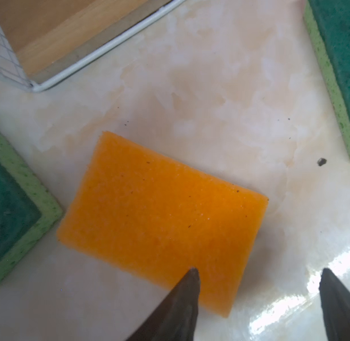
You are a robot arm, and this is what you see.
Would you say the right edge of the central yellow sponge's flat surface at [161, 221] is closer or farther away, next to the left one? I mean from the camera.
closer
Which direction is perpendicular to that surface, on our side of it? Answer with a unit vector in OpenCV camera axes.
x=-0.41, y=-0.10, z=-0.91
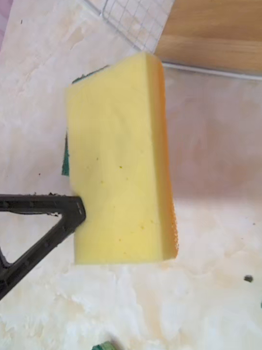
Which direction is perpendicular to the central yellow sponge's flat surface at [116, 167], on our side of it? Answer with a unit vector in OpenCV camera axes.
x=-0.63, y=-0.07, z=-0.77
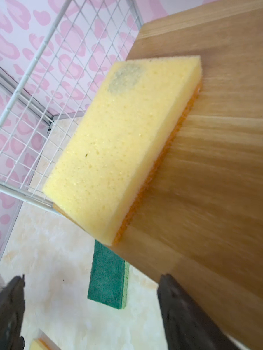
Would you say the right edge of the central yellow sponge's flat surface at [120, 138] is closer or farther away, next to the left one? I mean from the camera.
closer
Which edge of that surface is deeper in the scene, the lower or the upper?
upper
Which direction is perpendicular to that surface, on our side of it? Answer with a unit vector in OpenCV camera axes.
x=-0.36, y=-0.40, z=-0.84
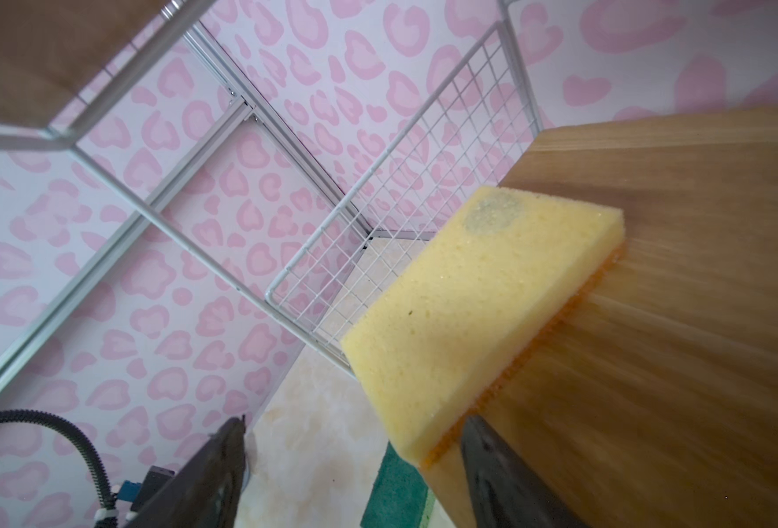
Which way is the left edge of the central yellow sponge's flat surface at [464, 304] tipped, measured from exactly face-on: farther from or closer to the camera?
farther
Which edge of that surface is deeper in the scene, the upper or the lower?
upper
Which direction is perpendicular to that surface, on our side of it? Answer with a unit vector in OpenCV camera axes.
x=-0.56, y=-0.60, z=-0.57
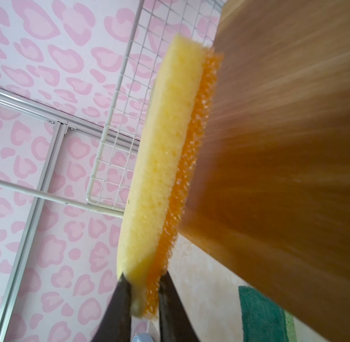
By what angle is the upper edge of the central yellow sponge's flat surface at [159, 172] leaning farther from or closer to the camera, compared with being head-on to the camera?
closer by 4°
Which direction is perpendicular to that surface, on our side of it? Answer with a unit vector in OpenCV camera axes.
x=0.13, y=0.06, z=-0.99
